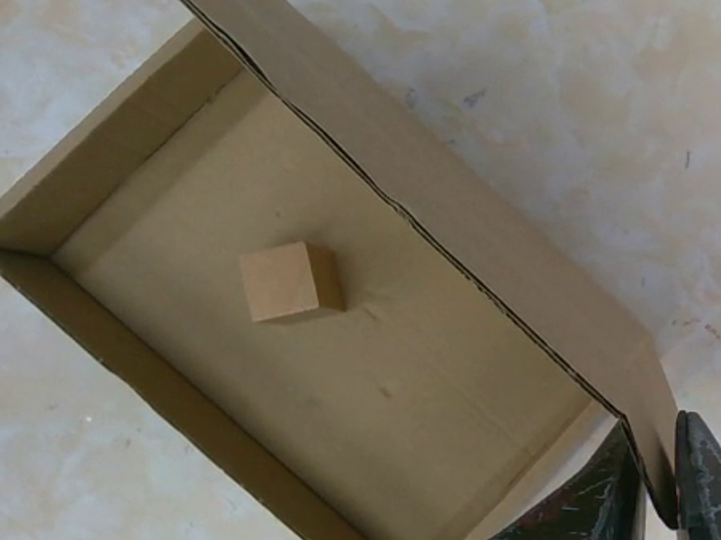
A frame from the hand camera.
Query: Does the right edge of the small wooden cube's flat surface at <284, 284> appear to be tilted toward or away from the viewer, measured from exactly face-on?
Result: Toward
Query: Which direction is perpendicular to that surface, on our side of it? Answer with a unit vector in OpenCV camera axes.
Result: [-0.33, -0.12, -0.94]
